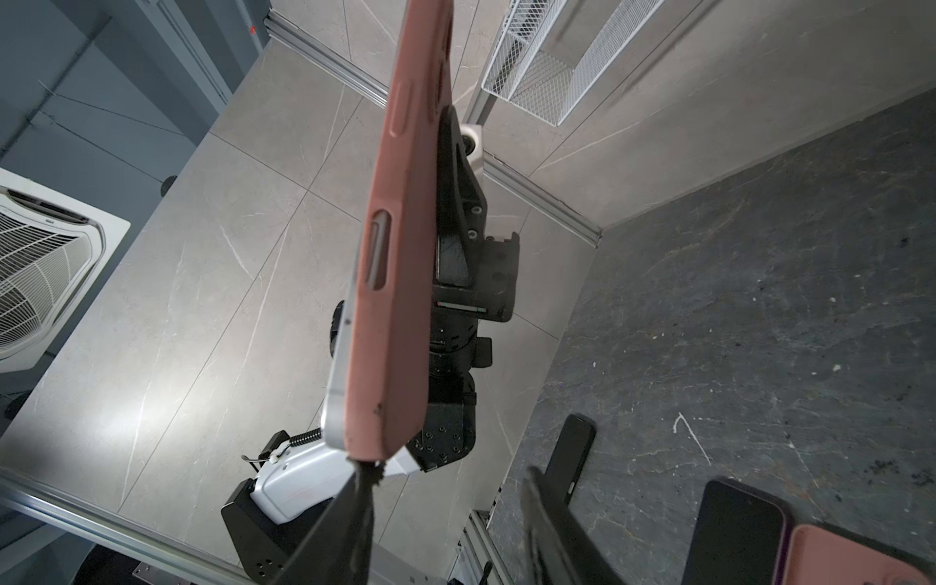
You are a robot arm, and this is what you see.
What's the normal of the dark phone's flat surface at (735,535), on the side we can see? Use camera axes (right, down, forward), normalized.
x=-0.88, y=-0.42, z=-0.22
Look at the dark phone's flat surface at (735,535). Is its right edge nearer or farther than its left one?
Nearer.
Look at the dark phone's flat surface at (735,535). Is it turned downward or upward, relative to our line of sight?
Up.
